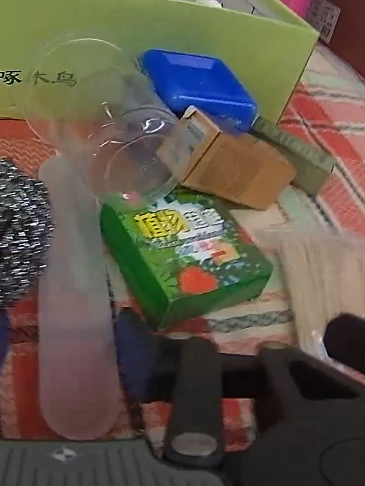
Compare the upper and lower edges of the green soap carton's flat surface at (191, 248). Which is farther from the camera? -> Upper
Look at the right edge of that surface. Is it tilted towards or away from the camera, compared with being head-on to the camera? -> Away
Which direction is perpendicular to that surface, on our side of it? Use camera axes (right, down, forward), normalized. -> (0.34, -0.67, -0.66)
